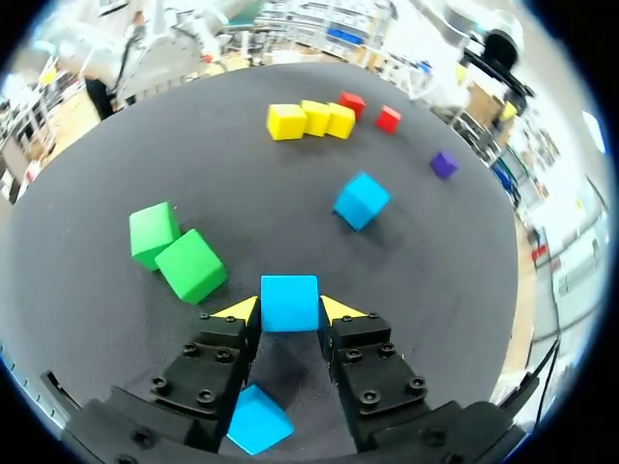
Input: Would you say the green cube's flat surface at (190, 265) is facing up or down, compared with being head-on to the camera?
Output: Up
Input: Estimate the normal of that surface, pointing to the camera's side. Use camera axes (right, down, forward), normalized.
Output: x=0.27, y=-0.43, z=-0.86
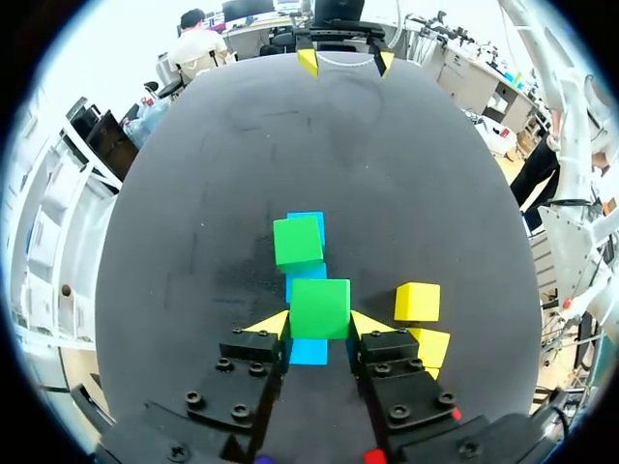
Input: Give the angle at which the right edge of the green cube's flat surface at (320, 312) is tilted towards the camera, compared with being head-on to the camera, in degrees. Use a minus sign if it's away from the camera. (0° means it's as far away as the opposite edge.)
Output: 2
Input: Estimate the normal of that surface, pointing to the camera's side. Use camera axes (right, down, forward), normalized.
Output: x=-0.08, y=-0.40, z=-0.91
